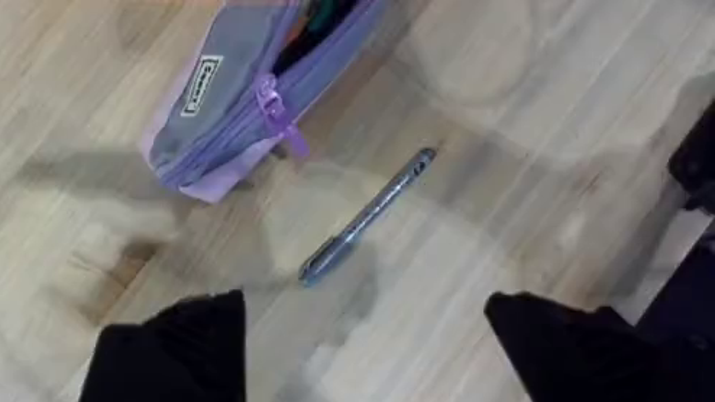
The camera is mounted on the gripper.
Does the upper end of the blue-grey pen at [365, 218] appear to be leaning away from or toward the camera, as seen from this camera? Away from the camera
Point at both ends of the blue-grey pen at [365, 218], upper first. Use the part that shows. [432, 148] and [303, 284]
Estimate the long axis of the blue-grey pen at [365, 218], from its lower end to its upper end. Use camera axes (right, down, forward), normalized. (0.65, -0.70, 0.29)
